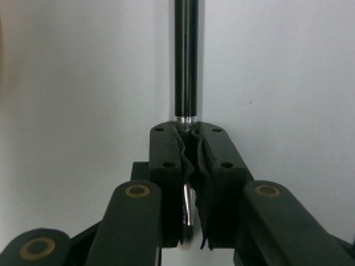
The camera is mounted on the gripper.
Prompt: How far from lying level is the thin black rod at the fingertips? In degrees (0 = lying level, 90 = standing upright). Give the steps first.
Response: Ends: upper x=186, y=0; lower x=185, y=117
Axis, lower to upper (right, down, forward): [0.00, -0.97, -0.25]
Up: [-0.05, 0.25, -0.97]
Result: 0 deg

